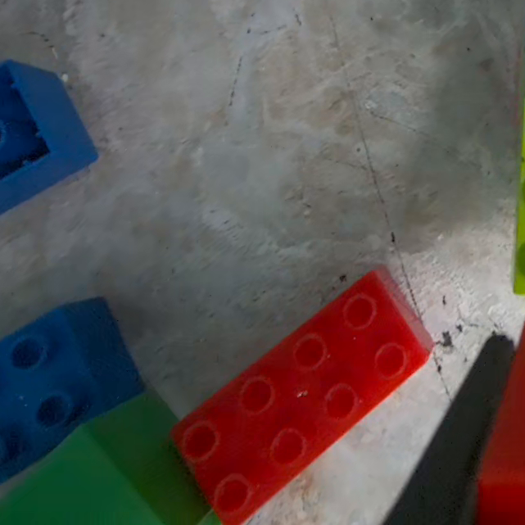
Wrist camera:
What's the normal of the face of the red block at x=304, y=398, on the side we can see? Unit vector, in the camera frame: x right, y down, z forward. [-0.30, 0.06, -0.95]
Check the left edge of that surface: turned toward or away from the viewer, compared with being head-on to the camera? away
